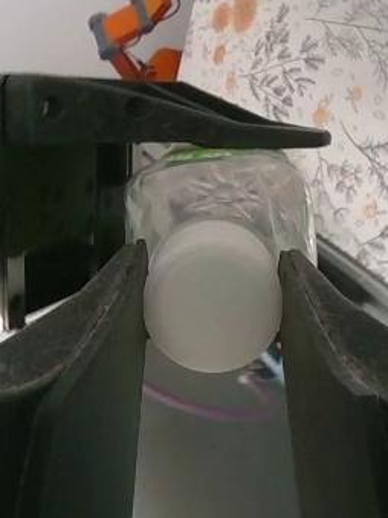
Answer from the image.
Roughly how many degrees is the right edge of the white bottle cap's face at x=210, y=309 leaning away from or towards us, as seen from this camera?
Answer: 1° away
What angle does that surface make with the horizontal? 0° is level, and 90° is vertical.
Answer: 60°
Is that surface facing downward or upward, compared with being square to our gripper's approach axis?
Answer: Up
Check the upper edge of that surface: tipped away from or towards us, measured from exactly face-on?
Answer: Towards
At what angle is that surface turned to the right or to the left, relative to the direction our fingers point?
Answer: 3° right
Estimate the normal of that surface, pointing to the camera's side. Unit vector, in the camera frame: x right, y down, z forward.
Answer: [-0.01, 0.25, -0.97]
